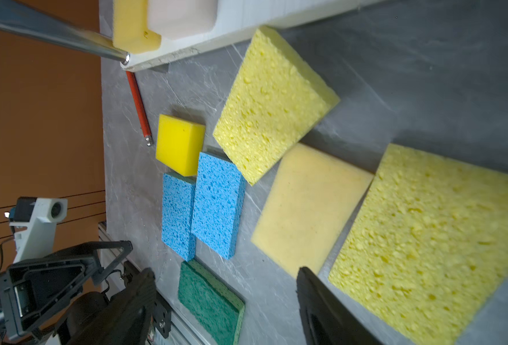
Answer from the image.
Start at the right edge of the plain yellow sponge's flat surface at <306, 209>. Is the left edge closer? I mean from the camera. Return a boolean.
False
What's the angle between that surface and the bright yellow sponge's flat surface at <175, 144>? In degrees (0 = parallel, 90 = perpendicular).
1 degree.
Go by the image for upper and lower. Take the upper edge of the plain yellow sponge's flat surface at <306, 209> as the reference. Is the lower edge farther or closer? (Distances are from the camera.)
Farther.
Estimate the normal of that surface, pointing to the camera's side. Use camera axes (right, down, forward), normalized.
(-0.53, 0.11, -0.84)
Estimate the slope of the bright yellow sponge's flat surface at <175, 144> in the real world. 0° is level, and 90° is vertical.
1 degree.
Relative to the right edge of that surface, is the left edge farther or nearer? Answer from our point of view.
Farther.
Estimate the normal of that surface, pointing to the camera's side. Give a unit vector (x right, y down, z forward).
(-0.53, 0.10, -0.84)
